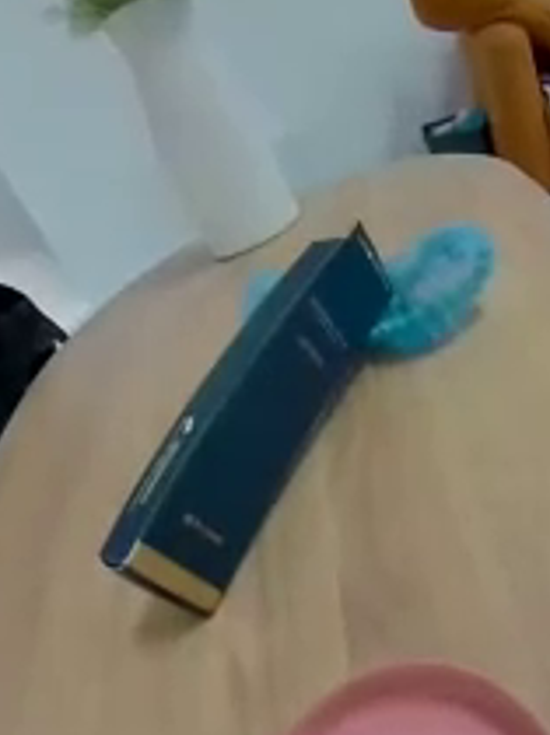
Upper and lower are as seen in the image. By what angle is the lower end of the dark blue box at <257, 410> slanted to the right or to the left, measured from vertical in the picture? Left by 33 degrees.
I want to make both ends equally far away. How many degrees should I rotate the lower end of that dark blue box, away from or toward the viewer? Turn it away from the viewer by 29 degrees.
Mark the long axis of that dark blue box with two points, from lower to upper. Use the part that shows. <154, 592> and <378, 242>
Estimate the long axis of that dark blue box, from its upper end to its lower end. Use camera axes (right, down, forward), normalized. x=-0.49, y=0.72, z=-0.49
